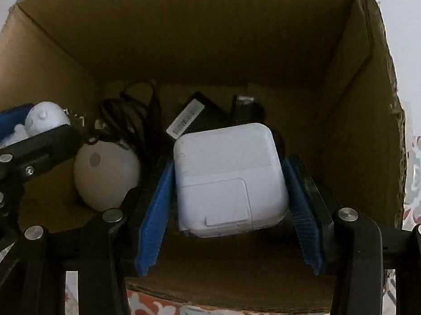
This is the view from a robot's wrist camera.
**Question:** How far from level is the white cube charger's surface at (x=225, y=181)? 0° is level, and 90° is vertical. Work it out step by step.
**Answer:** Normal (right, down, forward): [-0.08, -0.41, -0.91]
Up: [-0.18, -0.15, -0.97]
Result: 16 degrees

